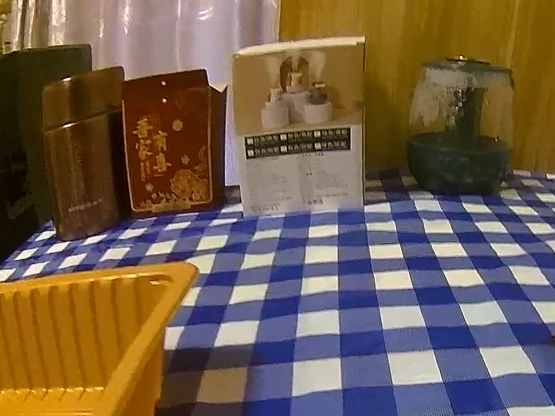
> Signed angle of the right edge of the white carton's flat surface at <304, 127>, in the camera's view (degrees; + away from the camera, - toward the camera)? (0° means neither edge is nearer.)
-7
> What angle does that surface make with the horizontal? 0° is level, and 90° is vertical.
90 degrees
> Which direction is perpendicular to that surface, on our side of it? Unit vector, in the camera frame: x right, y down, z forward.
[-0.16, 0.30, -0.94]
